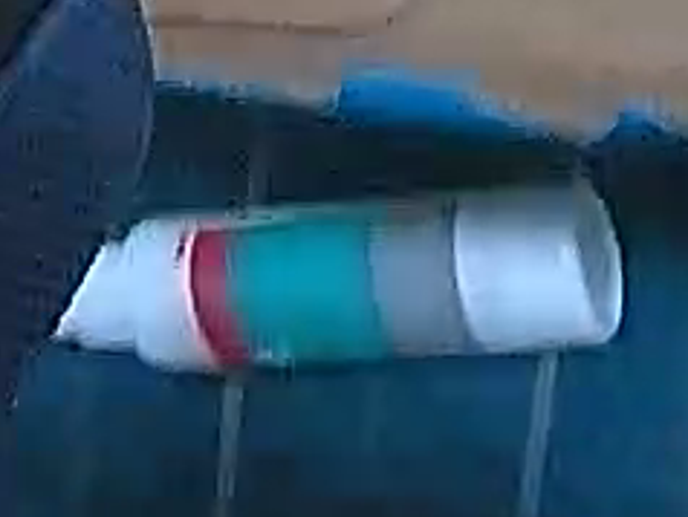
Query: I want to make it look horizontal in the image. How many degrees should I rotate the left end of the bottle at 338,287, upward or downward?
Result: turn it 4° up
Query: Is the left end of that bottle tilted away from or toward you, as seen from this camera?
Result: away
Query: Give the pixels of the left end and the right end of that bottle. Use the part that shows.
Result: 54,301 and 623,260
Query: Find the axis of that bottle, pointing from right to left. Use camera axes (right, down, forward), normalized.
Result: (-0.91, 0.10, 0.40)
